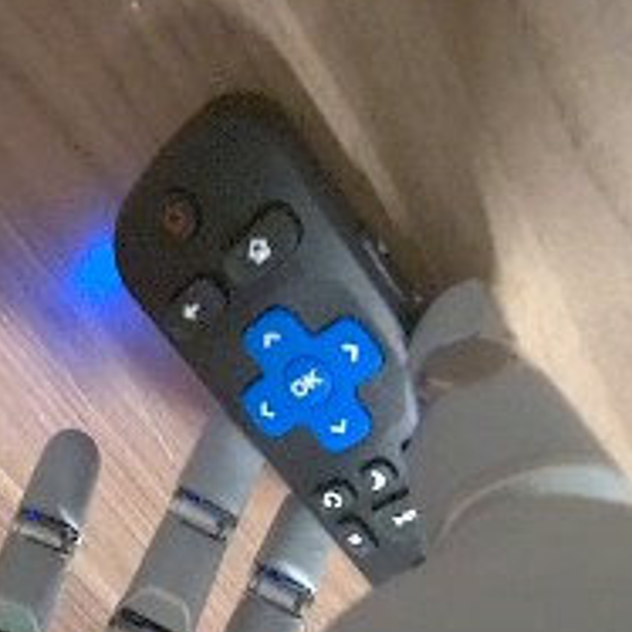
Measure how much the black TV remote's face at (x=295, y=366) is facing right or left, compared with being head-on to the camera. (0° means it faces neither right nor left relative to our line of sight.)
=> Left by 8 degrees
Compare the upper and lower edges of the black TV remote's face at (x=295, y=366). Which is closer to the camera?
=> The upper edge
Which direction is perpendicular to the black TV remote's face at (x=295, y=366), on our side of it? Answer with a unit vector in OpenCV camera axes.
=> x=-0.11, y=0.35, z=-0.93
